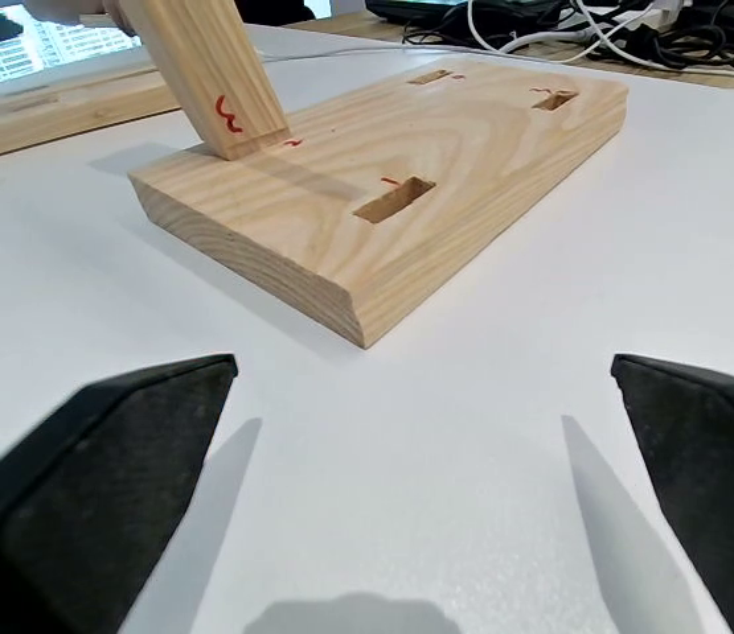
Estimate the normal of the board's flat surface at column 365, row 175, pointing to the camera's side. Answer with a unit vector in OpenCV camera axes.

x=-0.13, y=-0.72, z=-0.68

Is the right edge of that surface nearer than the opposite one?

Yep

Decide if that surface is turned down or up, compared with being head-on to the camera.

Up

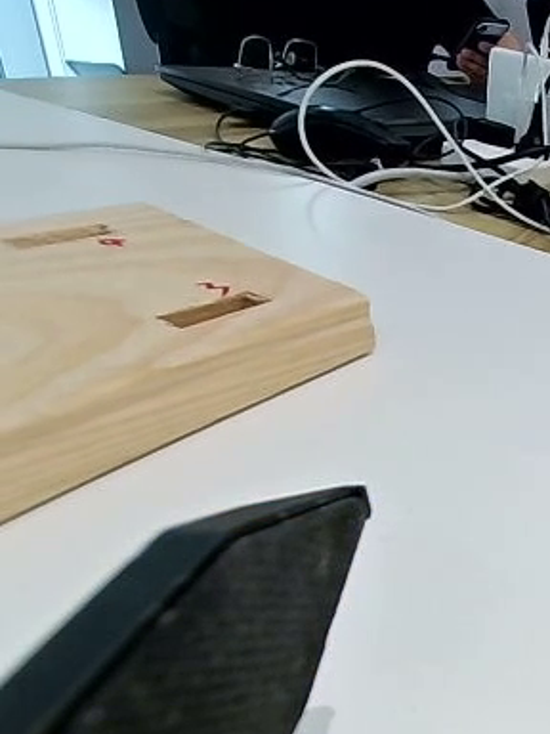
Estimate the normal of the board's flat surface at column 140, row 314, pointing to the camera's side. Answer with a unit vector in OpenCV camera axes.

x=-0.08, y=-0.86, z=-0.51

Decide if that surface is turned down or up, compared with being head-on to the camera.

Up

